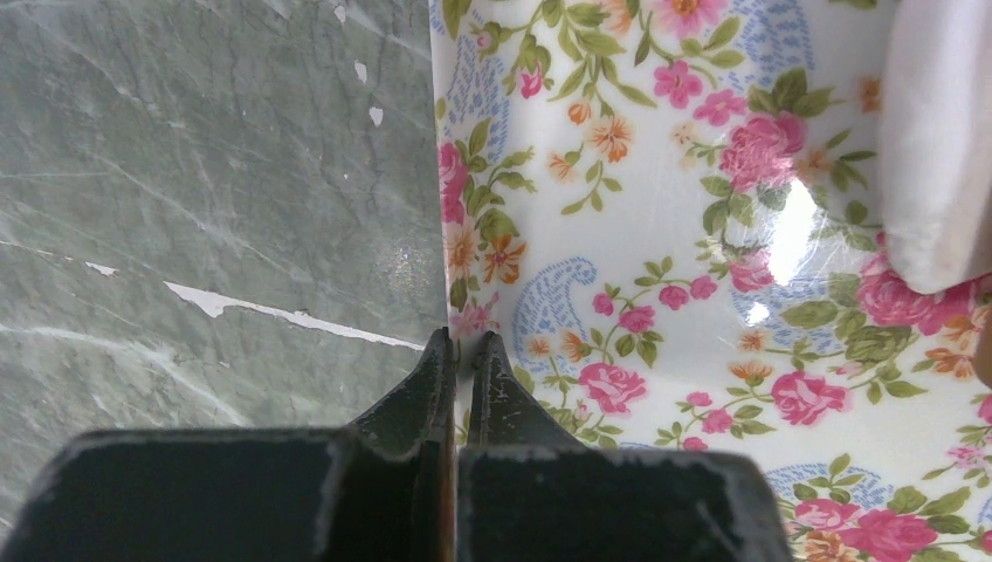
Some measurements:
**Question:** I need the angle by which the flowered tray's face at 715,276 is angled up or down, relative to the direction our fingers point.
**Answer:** up by 23°

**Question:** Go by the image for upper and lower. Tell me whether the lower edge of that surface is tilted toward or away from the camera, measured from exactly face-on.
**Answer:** away

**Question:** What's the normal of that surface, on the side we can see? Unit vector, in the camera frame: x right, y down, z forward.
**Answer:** x=-0.18, y=0.45, z=-0.87

